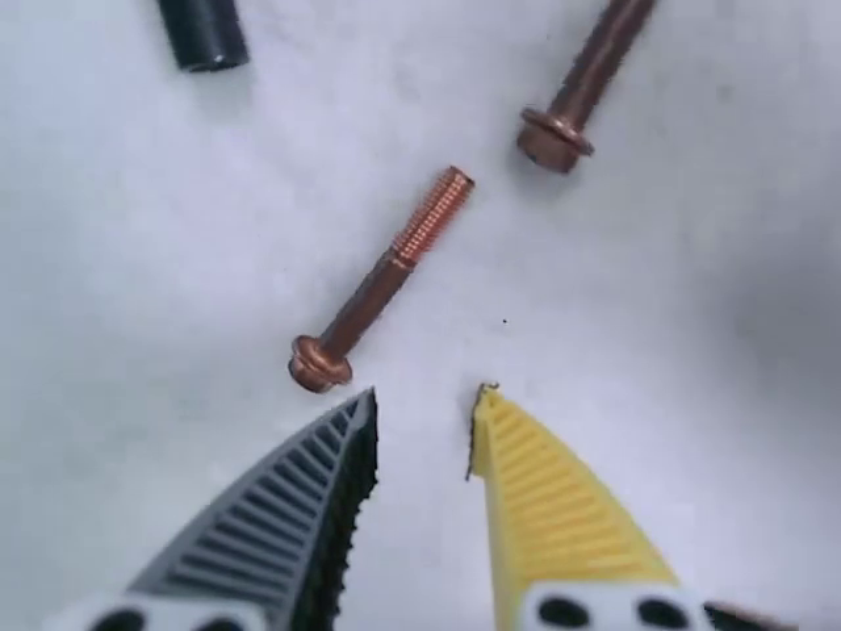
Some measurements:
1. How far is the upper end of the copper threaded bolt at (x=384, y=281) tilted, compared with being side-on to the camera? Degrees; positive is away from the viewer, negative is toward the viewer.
-17
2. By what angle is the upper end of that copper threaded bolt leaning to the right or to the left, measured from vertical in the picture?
38 deg right
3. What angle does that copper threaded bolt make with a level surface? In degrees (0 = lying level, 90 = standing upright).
2 deg
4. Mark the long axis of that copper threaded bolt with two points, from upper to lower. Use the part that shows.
(x=466, y=175) and (x=302, y=386)
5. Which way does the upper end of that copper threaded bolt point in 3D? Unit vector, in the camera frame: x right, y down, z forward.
[0.61, -0.74, -0.28]
